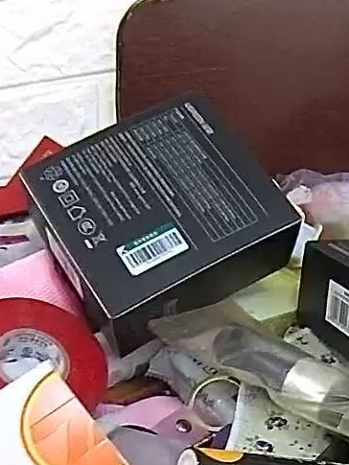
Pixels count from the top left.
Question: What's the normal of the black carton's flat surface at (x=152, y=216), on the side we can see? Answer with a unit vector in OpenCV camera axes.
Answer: [-0.01, -0.55, -0.83]

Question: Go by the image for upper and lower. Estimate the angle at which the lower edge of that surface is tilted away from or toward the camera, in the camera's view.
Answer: 35 degrees toward the camera.

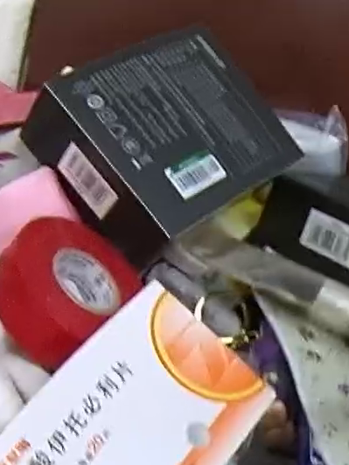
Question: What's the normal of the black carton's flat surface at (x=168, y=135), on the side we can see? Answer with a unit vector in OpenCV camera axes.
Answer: [0.43, -0.42, -0.80]

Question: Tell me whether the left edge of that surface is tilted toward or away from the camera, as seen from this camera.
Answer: Toward the camera.

